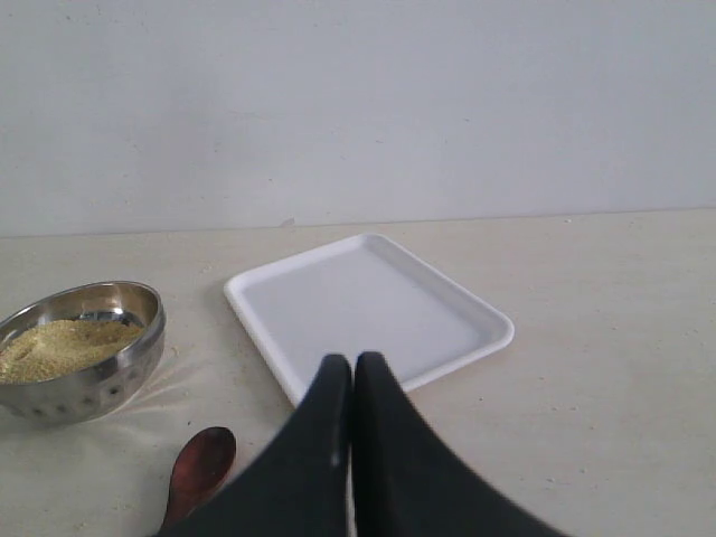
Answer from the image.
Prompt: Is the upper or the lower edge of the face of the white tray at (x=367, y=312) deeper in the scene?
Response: upper

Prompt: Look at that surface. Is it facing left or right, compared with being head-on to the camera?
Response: left

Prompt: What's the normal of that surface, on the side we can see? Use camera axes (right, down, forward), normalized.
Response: x=-0.10, y=-0.87, z=-0.48

